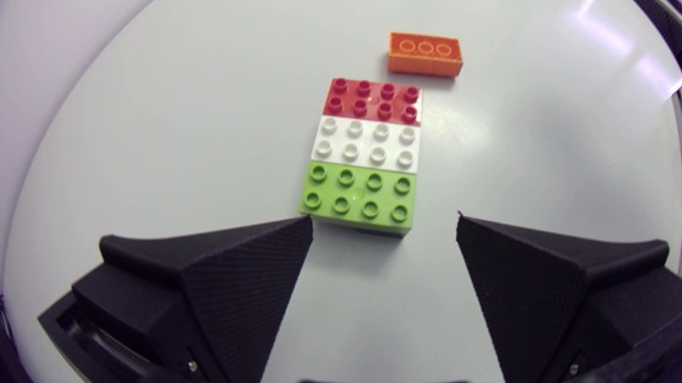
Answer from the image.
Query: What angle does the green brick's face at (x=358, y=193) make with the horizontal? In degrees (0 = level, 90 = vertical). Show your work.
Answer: Normal (right, down, forward): [-0.07, -0.27, -0.96]
Up: [-0.09, -0.30, -0.95]
Result: 2°
